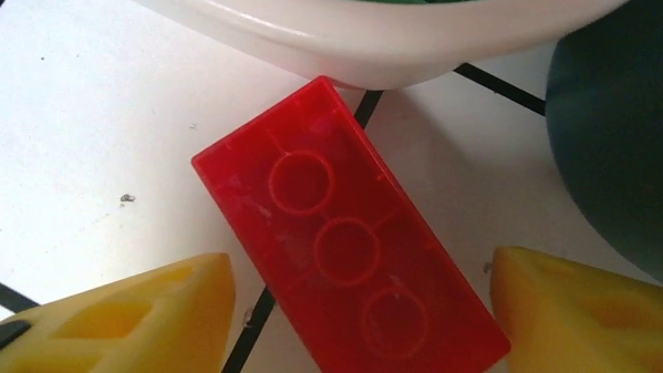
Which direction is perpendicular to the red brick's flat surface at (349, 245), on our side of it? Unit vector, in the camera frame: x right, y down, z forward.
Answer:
(-0.03, -0.03, -1.00)
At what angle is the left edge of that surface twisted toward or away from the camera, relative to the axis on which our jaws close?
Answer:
2° toward.
